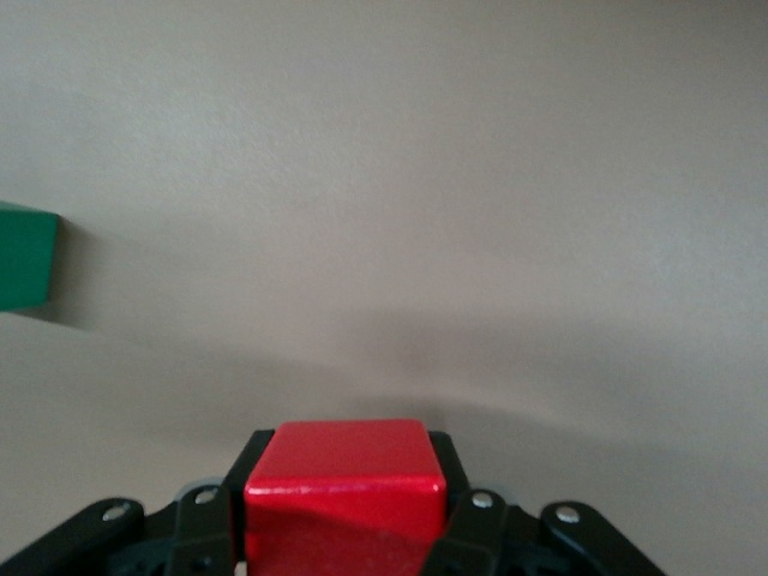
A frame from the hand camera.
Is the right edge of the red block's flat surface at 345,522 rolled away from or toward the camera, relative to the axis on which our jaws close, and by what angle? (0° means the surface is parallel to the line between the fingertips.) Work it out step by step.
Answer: Normal (right, down, forward): x=0.02, y=0.15, z=-0.99
Line between the fingertips: x=1.00, y=-0.01, z=0.00
Result: Away from the camera by 1°.
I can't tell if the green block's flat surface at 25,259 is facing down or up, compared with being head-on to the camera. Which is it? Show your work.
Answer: Normal (right, down, forward): x=0.97, y=0.22, z=-0.04
Result: Down.
